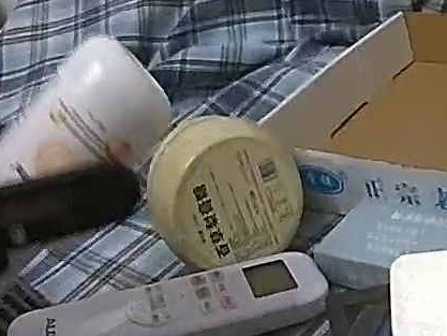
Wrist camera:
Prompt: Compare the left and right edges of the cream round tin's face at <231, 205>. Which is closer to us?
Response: left

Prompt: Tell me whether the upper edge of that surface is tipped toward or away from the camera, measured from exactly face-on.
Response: toward

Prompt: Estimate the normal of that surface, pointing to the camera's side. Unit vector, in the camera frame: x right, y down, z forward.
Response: (0.32, 0.21, -0.92)

